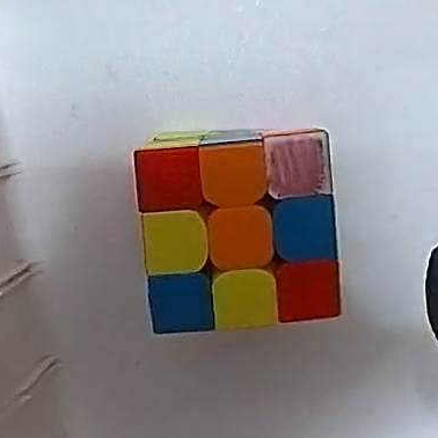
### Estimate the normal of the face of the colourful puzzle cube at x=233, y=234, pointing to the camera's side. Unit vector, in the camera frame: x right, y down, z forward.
[-0.03, 0.17, -0.99]

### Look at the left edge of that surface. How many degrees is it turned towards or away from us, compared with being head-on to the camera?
0°.

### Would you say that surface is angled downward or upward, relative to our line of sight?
Downward.

